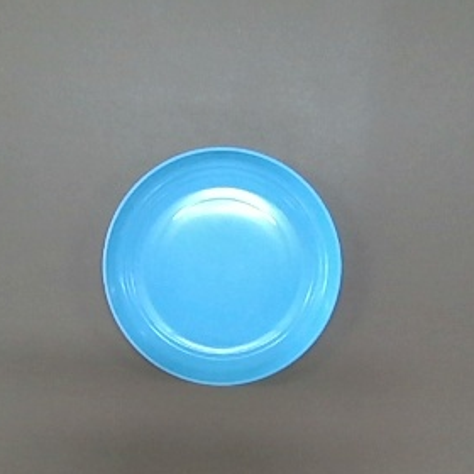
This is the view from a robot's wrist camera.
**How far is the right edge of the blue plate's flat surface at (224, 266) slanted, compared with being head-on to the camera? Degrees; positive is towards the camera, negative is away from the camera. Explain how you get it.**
Normal (right, down, forward): [0.04, 0.02, -1.00]
Result: -1

